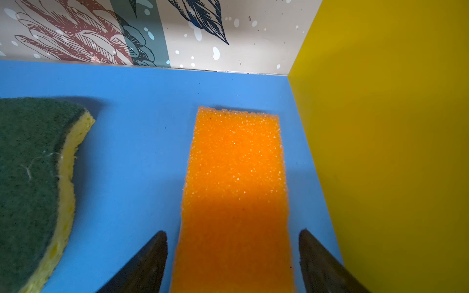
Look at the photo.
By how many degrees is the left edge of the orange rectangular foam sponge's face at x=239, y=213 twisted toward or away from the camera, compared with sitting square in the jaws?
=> 7 degrees toward
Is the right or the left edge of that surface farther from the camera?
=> Right
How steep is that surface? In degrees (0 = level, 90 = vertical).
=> 1 degree
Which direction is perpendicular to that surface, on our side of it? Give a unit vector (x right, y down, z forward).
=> x=0.13, y=-0.46, z=-0.88
